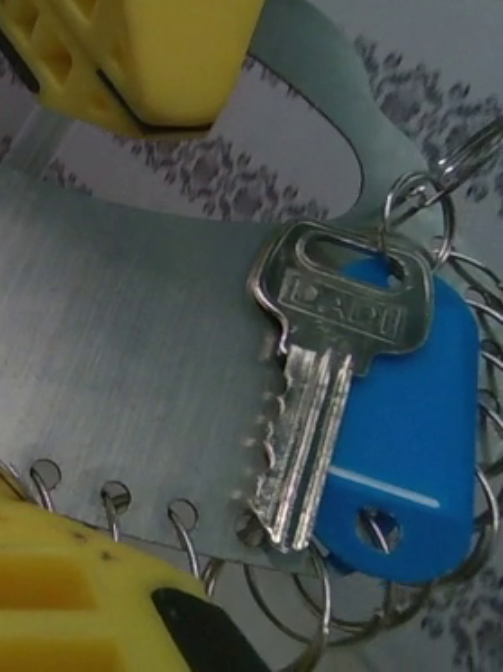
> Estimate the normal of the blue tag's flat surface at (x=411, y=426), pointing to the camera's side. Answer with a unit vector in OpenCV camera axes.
x=0.24, y=-0.47, z=-0.85
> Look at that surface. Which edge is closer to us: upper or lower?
lower
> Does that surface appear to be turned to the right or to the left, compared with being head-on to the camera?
right
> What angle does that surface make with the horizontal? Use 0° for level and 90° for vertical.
43°
